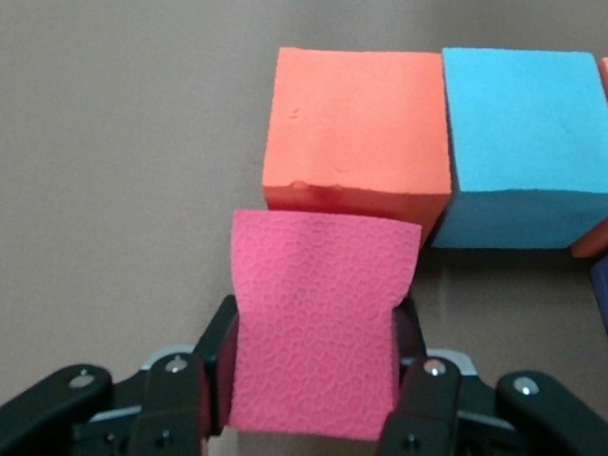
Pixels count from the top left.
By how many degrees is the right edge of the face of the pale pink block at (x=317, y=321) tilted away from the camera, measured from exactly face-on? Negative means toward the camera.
-1

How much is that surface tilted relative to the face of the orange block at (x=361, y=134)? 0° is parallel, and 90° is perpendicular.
5°

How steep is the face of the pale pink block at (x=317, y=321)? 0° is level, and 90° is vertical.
4°

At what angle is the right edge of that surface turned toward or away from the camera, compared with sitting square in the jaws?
away by 3°

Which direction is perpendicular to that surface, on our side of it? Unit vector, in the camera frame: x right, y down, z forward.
[-0.04, -0.29, -0.96]

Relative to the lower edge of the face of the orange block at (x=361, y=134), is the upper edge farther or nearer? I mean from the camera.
farther

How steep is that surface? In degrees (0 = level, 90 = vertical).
2°

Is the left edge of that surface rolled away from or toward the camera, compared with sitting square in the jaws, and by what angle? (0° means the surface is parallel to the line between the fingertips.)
toward by 3°

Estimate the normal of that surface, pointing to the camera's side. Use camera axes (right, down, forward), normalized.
[-0.04, -0.37, -0.93]

